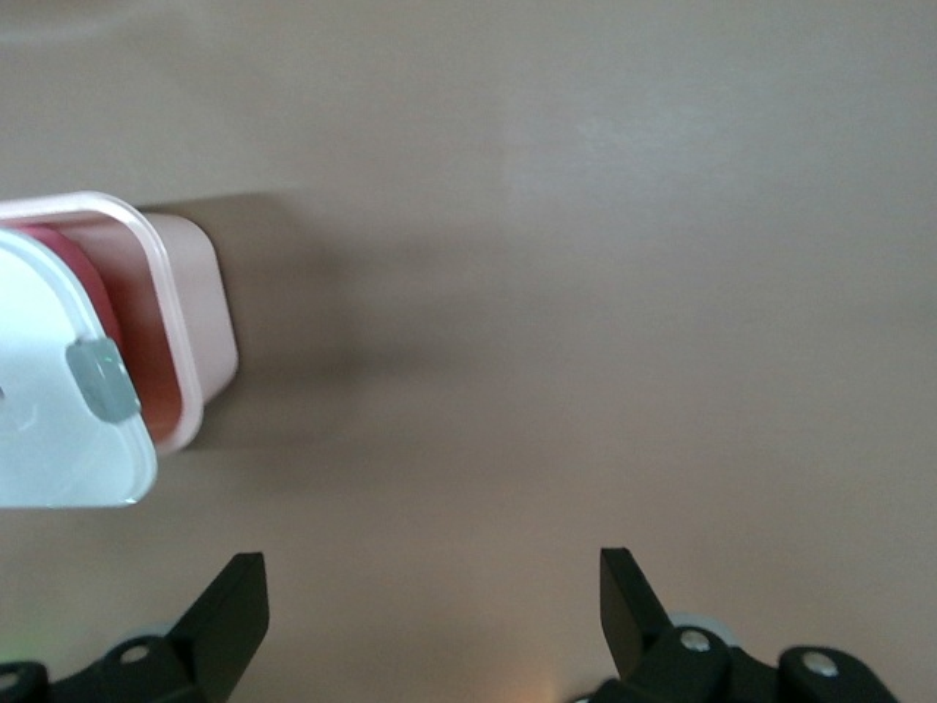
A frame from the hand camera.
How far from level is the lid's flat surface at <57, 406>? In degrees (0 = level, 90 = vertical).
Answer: 3 degrees.
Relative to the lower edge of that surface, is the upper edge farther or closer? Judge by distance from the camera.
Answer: Closer.
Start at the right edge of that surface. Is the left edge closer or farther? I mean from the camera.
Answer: Farther.
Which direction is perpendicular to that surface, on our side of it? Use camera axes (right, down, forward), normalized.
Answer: x=-0.07, y=0.31, z=-0.95
